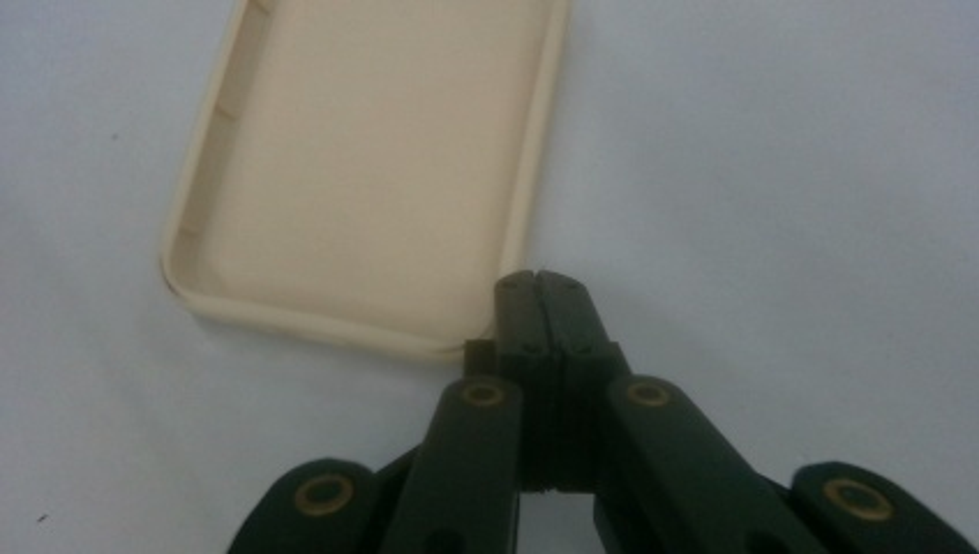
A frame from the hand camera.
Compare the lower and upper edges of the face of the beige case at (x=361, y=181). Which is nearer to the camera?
Lower
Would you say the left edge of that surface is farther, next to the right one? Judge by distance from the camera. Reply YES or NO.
YES
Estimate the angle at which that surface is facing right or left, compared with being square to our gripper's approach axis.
6 degrees left
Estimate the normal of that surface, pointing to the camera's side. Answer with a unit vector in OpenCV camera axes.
x=-0.08, y=-0.20, z=-0.98
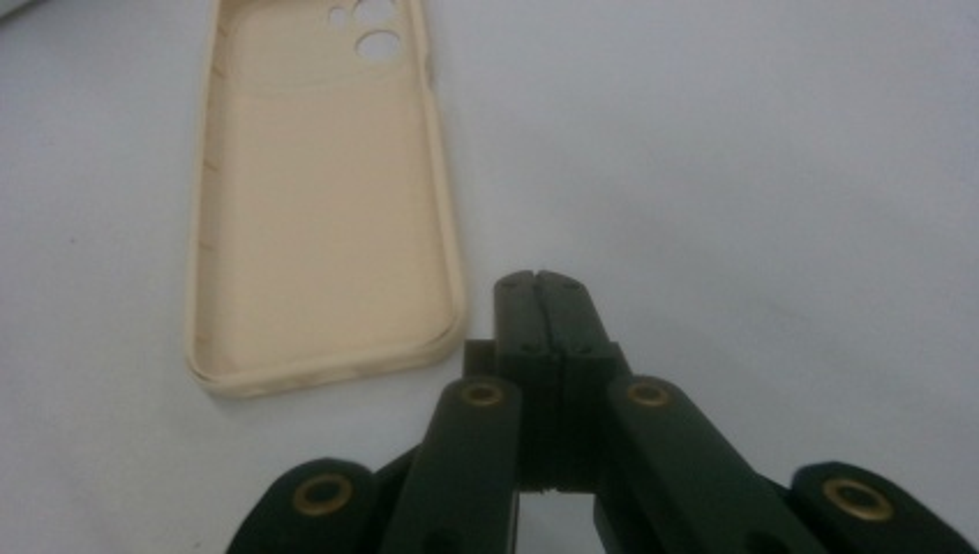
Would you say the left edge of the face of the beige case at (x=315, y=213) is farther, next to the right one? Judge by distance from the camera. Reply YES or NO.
YES
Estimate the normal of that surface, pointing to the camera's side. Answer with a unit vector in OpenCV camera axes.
x=-0.08, y=-0.40, z=-0.91
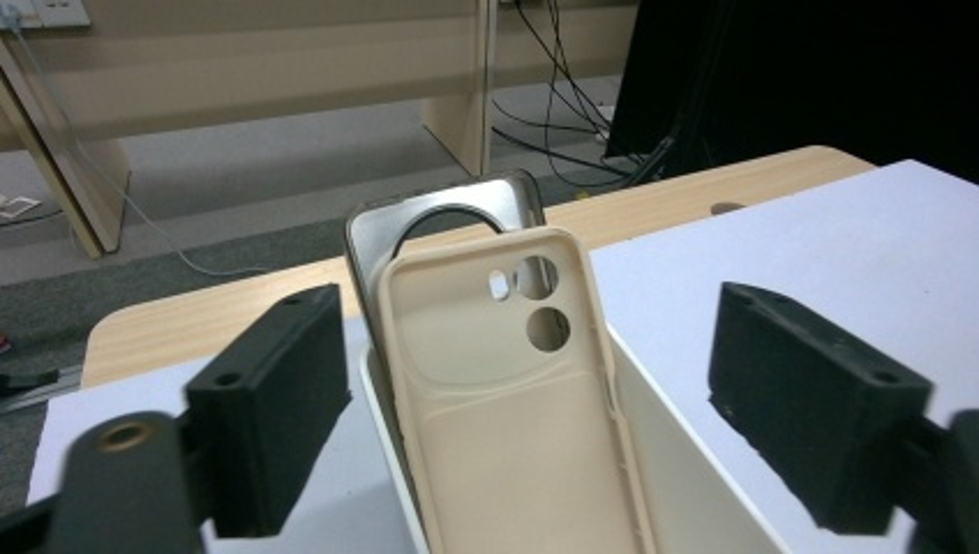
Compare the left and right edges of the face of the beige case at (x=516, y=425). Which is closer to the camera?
Left
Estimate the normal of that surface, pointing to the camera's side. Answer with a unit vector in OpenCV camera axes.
x=0.24, y=-0.14, z=-0.96
